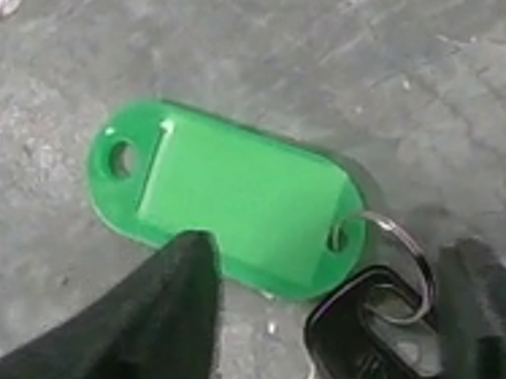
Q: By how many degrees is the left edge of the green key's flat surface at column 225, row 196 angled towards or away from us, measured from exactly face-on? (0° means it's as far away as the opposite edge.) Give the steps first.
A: Normal (right, down, forward): x=-0.46, y=0.01, z=-0.89
Result: Away by 29 degrees
